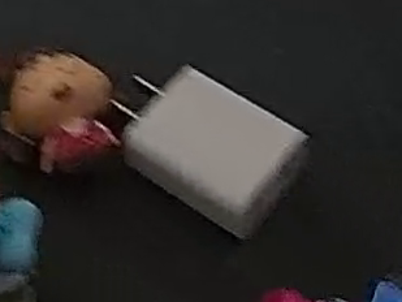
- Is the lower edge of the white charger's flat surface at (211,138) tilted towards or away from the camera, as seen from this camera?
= Towards.
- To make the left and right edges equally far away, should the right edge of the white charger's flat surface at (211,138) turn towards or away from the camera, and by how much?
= Turn it 2° away from the camera.
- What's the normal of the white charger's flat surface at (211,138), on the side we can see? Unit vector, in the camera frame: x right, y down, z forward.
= (-0.04, -0.54, -0.84)
